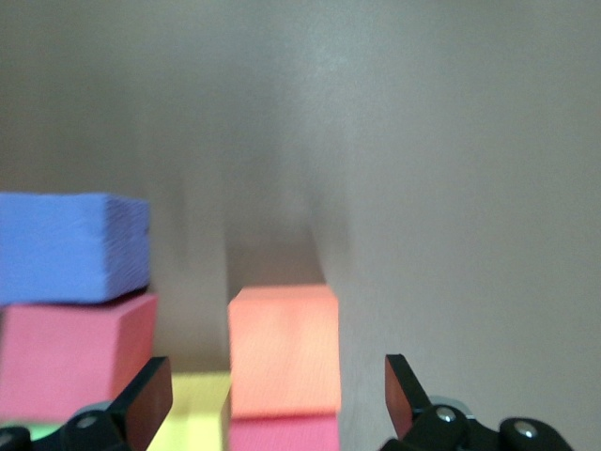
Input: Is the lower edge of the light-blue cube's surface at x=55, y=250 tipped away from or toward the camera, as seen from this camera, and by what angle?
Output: toward the camera by 1°
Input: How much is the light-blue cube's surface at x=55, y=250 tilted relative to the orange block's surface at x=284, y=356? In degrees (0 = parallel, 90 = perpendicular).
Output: 3°
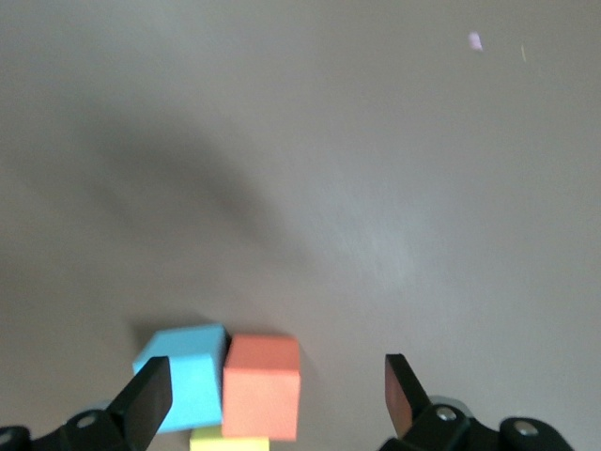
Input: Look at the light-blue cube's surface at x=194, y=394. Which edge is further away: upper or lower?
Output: the lower edge
